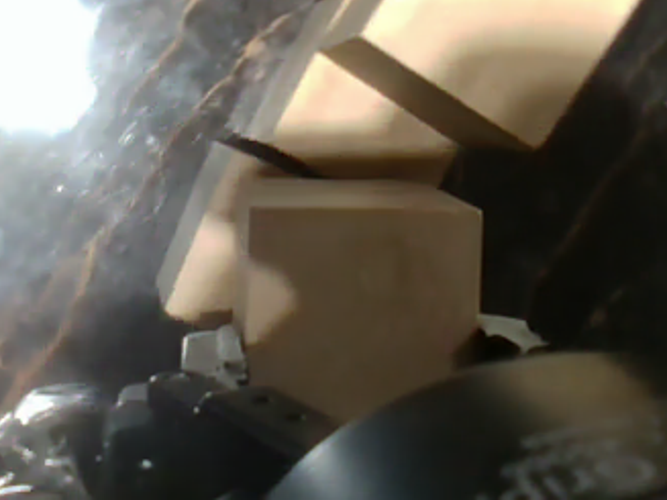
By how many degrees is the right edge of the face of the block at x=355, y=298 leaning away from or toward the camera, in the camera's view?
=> 8° away
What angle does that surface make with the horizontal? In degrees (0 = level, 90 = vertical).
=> 8°
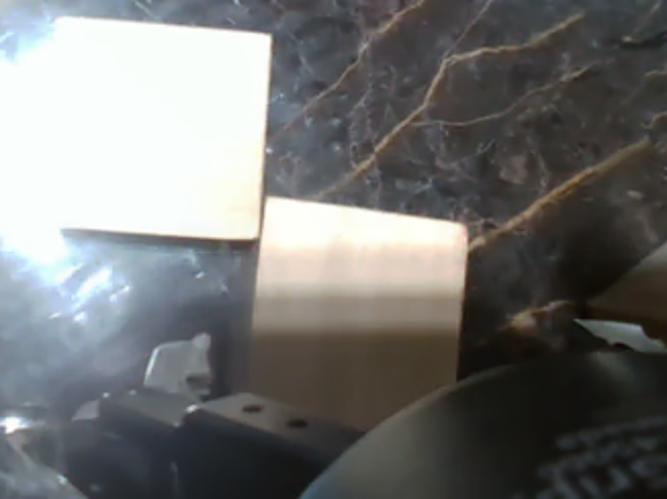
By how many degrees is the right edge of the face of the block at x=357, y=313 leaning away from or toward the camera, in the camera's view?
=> 13° away
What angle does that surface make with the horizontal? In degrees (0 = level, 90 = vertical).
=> 1°
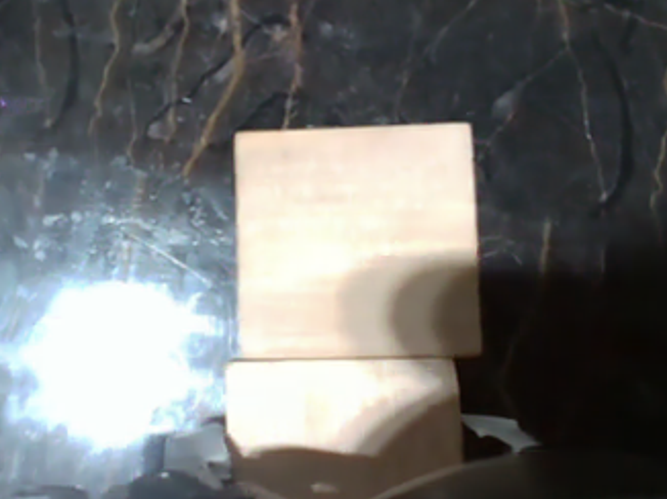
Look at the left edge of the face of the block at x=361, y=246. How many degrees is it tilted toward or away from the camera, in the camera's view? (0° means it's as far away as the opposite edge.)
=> 7° toward
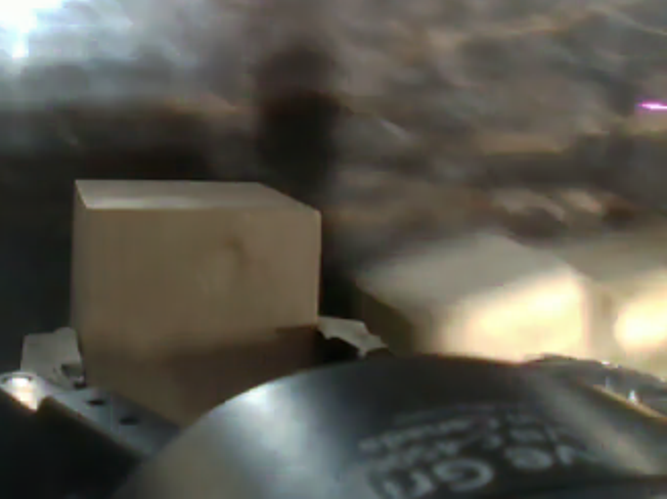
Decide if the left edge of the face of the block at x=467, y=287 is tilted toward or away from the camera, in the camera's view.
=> Away
